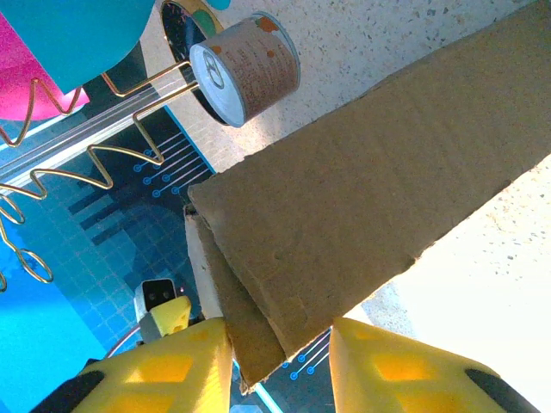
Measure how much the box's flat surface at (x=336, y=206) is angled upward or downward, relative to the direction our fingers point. 39° upward.
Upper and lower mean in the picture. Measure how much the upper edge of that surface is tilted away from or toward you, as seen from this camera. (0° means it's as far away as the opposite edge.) 14° away from me.
